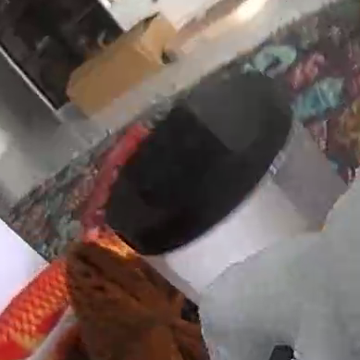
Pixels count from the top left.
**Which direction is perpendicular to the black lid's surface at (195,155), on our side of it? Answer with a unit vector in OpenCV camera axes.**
[-0.65, -0.63, -0.43]

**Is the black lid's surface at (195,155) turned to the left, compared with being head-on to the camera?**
yes

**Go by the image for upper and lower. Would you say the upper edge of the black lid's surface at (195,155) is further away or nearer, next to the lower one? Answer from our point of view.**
further away

